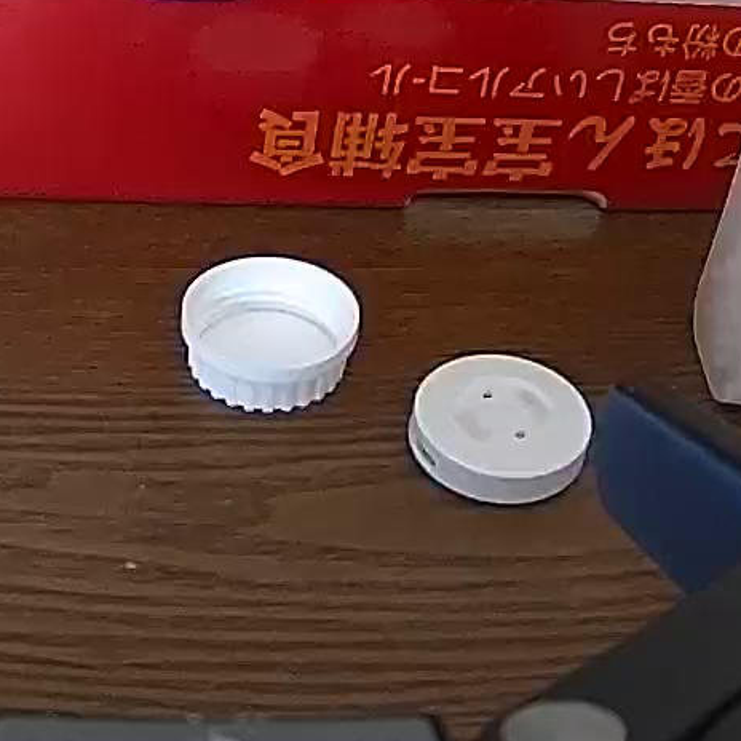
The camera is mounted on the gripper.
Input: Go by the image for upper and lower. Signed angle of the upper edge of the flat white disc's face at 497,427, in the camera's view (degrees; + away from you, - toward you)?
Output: 46
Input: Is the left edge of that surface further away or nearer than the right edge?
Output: Nearer
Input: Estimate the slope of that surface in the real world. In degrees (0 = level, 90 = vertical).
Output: 1°
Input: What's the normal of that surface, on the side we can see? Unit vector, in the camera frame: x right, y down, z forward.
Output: x=0.12, y=-0.73, z=-0.67
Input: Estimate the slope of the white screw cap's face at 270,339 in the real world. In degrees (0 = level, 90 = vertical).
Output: 5°
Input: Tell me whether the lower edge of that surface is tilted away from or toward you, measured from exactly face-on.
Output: Toward
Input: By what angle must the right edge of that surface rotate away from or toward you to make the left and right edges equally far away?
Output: Turn it toward me by 2°
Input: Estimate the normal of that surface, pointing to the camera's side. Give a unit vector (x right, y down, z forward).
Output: x=0.08, y=-0.69, z=-0.72
